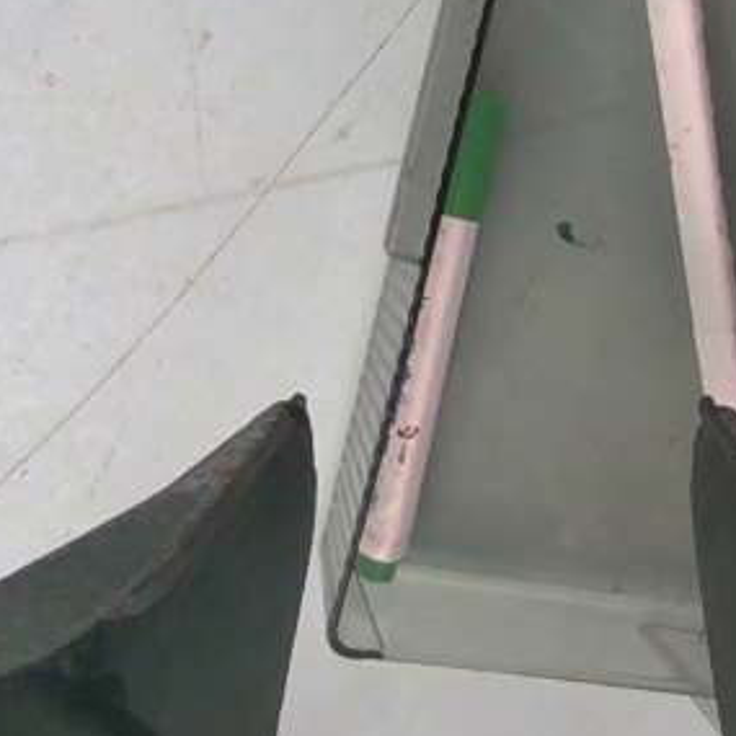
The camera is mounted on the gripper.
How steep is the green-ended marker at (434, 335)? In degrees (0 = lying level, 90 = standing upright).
1 deg
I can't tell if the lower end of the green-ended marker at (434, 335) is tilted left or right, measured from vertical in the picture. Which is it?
left
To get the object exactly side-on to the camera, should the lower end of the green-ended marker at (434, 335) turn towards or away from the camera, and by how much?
turn it towards the camera by 7 deg
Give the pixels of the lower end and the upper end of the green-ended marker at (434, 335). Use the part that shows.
(378, 582) and (489, 93)
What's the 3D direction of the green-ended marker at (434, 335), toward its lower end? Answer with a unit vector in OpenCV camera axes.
(-0.21, 0.97, 0.16)
